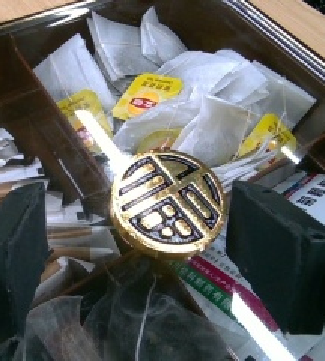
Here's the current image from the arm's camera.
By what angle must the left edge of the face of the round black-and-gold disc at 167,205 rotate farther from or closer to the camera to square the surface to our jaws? turn it farther from the camera by 1 degree
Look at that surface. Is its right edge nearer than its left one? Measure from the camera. nope
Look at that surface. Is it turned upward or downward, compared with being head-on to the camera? up
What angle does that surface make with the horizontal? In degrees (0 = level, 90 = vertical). 5 degrees
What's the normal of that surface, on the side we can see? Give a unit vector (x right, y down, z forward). x=0.16, y=-0.49, z=-0.86
